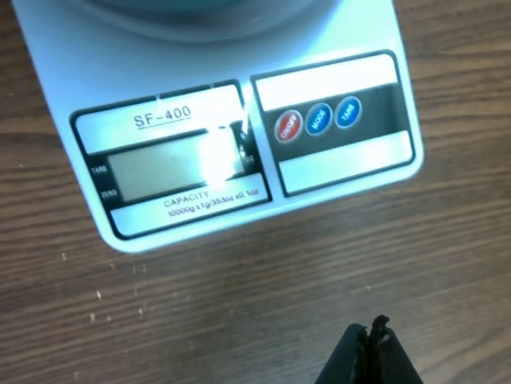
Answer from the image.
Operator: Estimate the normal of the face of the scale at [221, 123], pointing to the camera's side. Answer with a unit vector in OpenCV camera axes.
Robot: [-0.04, 0.10, -0.99]
